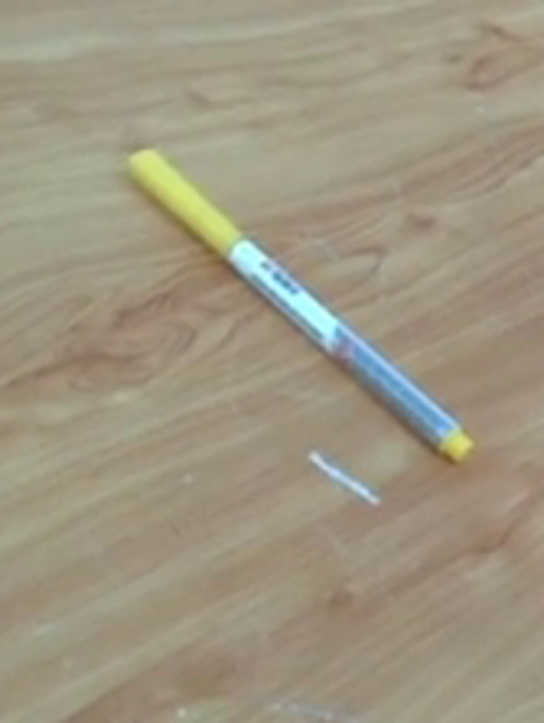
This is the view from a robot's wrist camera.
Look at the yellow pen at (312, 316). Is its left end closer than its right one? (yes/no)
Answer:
no
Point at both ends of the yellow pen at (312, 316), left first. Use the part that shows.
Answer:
(132, 157) and (467, 454)
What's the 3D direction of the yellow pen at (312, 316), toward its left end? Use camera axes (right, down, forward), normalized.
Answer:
x=-0.70, y=-0.62, z=0.35
